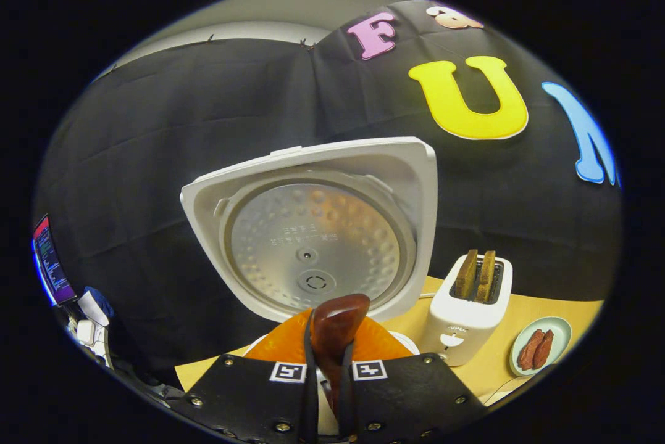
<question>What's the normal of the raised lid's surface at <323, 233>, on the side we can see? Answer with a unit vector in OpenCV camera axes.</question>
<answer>(-0.08, 0.45, -0.89)</answer>
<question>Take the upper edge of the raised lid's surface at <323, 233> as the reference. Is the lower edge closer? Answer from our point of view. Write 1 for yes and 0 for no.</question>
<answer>0</answer>
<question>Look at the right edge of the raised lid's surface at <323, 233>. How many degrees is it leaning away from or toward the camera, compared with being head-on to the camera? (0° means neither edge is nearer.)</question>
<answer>Toward by 8 degrees</answer>
